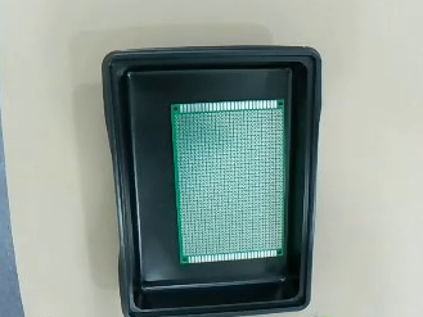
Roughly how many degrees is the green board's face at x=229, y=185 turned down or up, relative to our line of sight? down by 17 deg
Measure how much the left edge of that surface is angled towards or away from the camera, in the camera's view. towards by 9 deg
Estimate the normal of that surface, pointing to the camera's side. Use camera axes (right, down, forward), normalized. [0.11, 0.23, -0.97]
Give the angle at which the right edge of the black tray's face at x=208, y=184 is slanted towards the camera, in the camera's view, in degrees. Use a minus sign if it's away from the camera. -6
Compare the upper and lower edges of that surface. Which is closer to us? upper
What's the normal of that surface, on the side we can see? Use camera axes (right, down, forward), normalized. [0.11, 0.23, -0.97]
